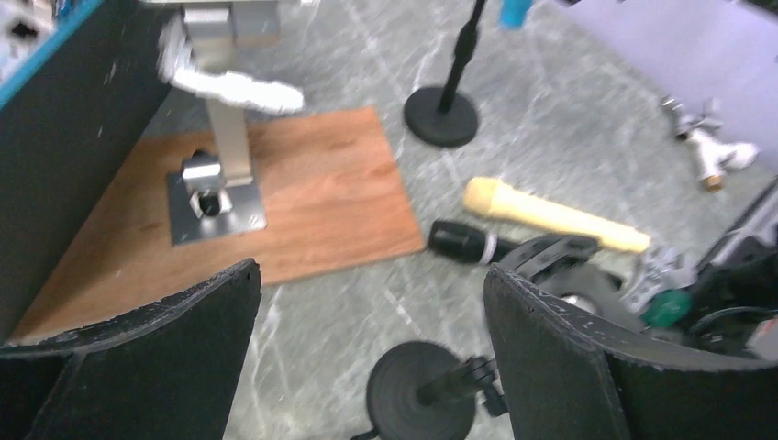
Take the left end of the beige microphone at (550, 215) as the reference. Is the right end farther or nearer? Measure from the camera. Farther.
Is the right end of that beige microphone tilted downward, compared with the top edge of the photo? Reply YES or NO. YES
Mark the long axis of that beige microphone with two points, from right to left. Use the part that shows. (649, 244) and (464, 191)
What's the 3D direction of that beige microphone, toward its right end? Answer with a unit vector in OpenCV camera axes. (0.96, 0.26, 0.08)
